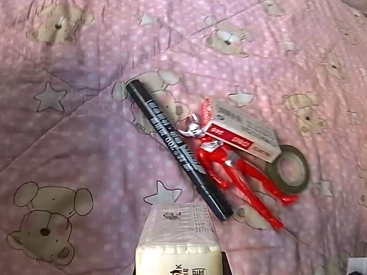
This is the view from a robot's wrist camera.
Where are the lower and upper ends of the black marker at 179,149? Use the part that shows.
227,218 and 130,81
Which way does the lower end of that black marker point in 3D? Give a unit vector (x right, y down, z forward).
(0.57, 0.81, -0.15)
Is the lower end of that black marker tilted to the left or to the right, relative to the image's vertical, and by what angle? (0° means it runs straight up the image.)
To the right by 35°
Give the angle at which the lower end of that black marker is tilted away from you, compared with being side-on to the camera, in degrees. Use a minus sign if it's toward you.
-8
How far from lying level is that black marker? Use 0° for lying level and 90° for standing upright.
0°
